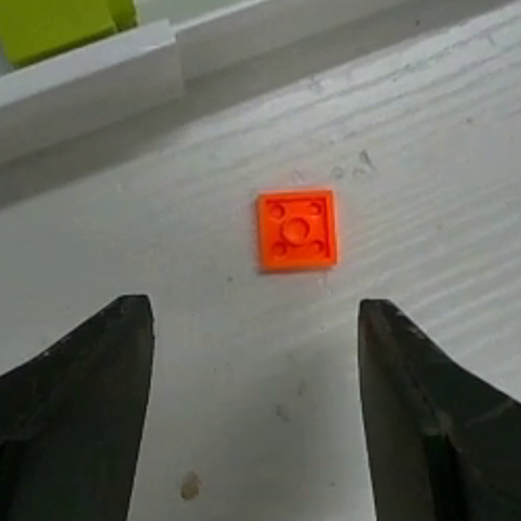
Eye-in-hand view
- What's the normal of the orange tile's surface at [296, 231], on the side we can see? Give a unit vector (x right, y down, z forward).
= [-0.01, -0.04, -1.00]
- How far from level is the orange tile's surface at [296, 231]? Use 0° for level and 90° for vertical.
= 4°
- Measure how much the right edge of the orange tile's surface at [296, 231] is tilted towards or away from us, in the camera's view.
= 2° away
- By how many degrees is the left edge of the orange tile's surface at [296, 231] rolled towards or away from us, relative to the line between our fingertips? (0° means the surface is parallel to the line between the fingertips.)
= 2° towards
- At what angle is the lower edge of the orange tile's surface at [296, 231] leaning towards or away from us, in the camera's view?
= 4° towards
